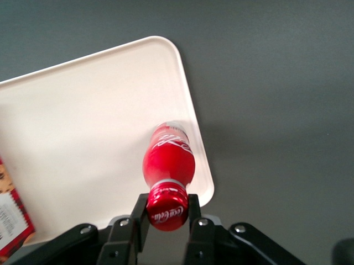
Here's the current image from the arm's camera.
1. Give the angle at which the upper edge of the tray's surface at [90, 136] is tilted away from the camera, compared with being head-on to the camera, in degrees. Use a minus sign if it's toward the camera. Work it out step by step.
Normal (right, down, forward): x=-0.02, y=0.22, z=-0.97
Result: -15
